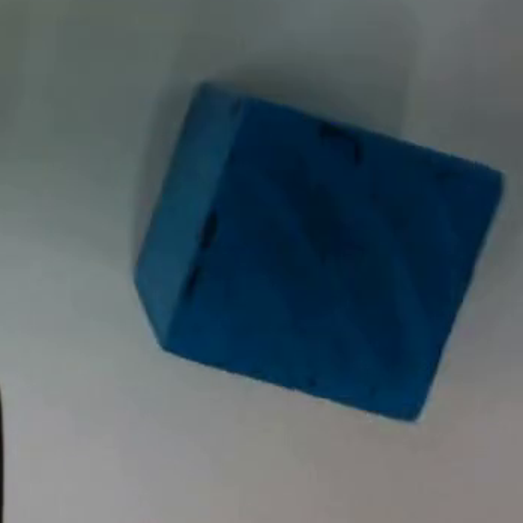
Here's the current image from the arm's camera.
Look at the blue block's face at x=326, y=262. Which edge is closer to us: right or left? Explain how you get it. Normal (right, down, forward): [0.23, 0.21, -0.95]
Result: Left
